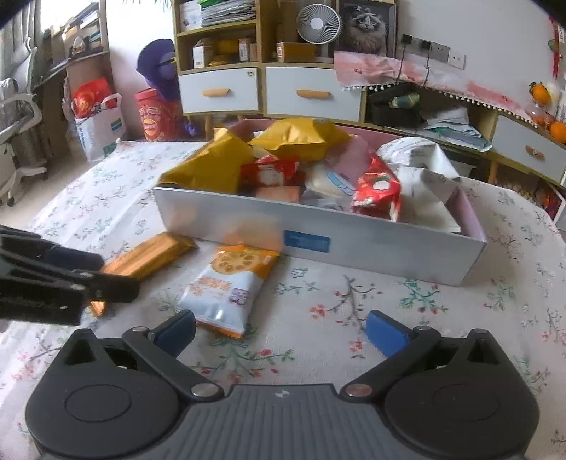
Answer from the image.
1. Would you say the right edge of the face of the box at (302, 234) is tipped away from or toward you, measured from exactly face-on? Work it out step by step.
Normal (right, down, forward): (-0.27, 0.59, -0.76)
Result: toward me
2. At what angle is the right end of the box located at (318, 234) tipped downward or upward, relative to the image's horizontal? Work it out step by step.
Ends: right (482, 269); left (151, 206)
Result: 11 degrees downward
